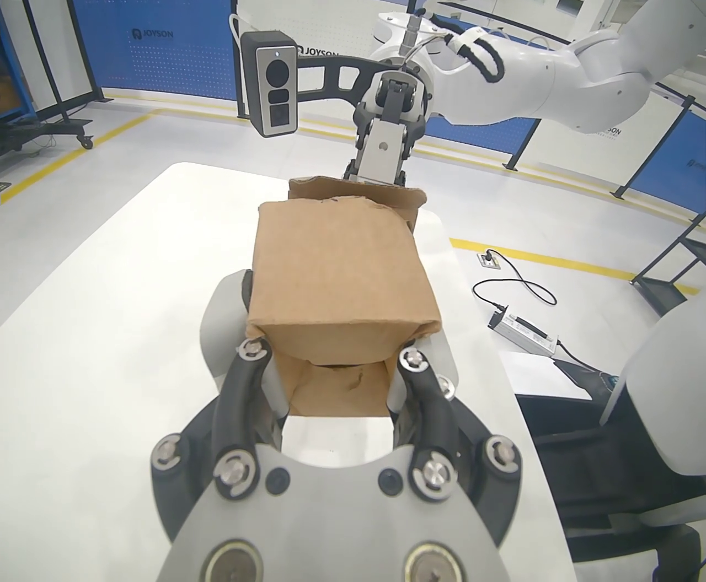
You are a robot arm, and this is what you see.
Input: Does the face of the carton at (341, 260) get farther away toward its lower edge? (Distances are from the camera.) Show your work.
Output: Normal (right, down, forward): [0.09, -0.61, -0.79]
Result: no
